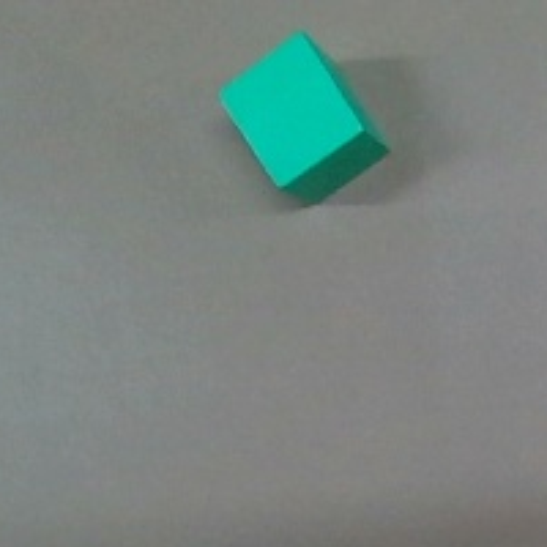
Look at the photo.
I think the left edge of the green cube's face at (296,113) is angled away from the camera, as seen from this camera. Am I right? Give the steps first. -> Normal (right, down, forward): x=-0.31, y=0.00, z=-0.95
Result: Yep
